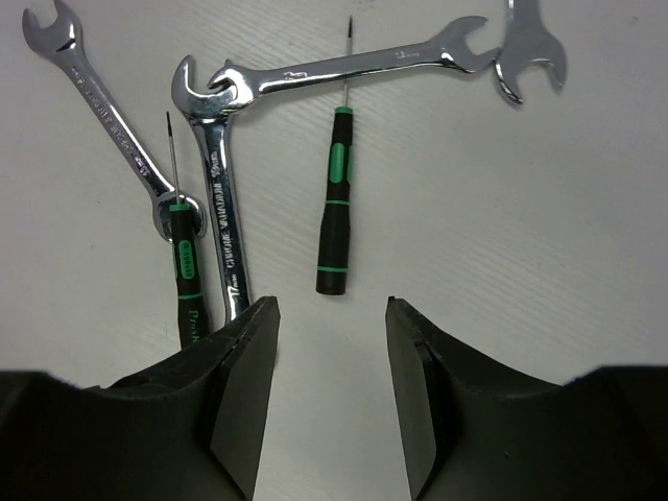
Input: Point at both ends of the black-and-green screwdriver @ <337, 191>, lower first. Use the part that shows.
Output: <330, 295> and <345, 80>
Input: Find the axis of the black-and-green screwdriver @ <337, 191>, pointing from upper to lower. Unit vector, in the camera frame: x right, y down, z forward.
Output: x=-0.07, y=1.00, z=0.02
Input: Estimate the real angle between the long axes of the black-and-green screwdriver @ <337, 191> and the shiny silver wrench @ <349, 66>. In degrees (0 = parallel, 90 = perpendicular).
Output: 77°
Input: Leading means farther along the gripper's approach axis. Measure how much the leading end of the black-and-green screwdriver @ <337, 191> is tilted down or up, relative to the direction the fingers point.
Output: up by 42°
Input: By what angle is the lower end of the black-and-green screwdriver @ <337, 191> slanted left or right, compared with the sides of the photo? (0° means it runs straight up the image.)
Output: left by 4°
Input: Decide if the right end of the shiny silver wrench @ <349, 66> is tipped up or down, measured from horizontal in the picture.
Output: up
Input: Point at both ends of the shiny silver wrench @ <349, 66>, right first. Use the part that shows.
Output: <498, 40> and <209, 93>
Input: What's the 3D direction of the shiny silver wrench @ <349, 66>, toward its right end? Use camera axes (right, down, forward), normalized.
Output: x=0.99, y=-0.16, z=-0.05
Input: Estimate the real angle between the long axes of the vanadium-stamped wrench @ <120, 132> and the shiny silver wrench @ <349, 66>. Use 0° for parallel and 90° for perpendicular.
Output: 66°
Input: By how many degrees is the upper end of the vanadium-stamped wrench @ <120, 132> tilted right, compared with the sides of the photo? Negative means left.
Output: -34
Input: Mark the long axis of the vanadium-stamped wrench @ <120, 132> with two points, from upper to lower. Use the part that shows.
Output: <35, 6> and <185, 230>
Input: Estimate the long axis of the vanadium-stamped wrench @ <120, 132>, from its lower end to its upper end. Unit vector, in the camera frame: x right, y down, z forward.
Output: x=-0.55, y=-0.83, z=-0.03
